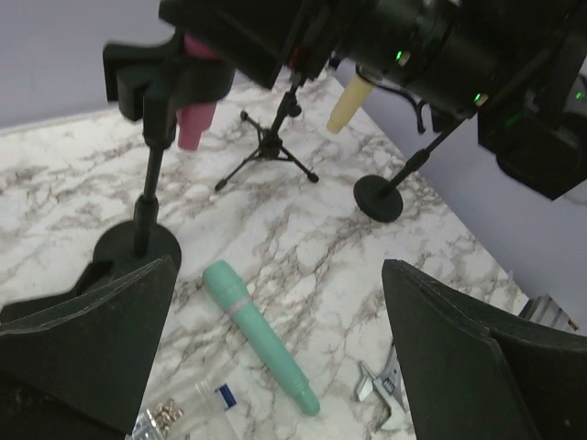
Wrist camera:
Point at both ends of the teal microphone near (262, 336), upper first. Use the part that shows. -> (212, 264) and (316, 414)
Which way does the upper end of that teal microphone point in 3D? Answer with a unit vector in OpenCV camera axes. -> [-0.59, -0.80, 0.14]
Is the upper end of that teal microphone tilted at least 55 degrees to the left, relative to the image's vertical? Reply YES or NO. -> NO
